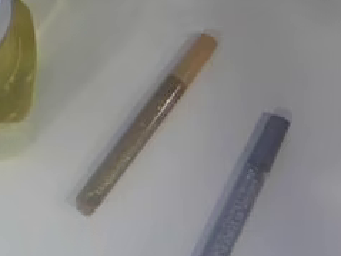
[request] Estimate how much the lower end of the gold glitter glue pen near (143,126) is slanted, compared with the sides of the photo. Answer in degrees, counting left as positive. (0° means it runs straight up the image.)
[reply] 37
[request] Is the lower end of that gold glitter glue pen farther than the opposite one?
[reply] no
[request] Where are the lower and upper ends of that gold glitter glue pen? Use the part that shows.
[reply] (79,211) and (211,36)
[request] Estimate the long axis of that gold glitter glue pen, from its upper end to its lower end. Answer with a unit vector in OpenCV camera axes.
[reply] x=-0.57, y=0.78, z=-0.24
